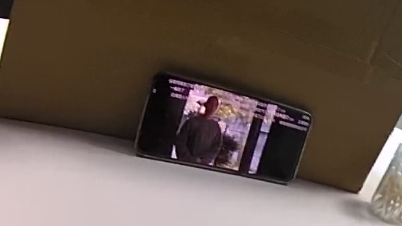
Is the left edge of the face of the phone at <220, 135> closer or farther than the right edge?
Closer
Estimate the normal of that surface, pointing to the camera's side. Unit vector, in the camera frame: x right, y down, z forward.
x=0.20, y=0.09, z=-0.98
